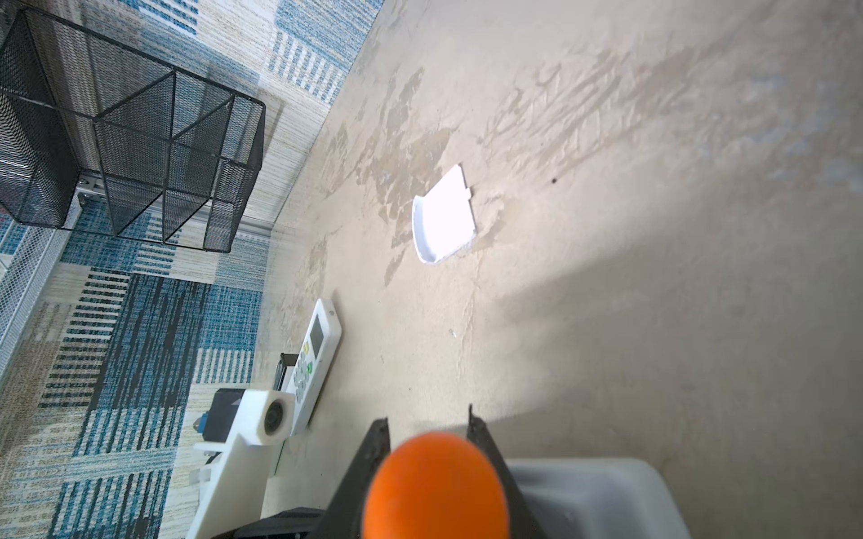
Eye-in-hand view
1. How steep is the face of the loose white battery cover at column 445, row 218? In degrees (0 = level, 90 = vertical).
3°
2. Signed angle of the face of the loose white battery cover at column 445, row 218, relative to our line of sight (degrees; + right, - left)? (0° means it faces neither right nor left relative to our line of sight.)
-49
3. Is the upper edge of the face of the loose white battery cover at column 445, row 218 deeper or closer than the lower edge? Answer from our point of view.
deeper
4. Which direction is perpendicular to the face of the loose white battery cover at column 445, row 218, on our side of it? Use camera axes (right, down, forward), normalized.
[-0.75, -0.19, -0.63]
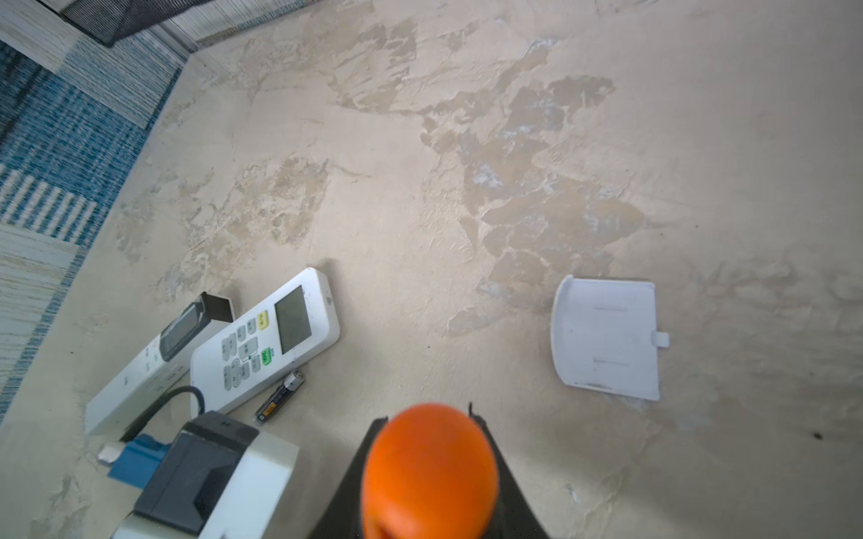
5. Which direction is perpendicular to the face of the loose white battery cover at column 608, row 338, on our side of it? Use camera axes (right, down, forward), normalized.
[-0.35, -0.30, -0.89]
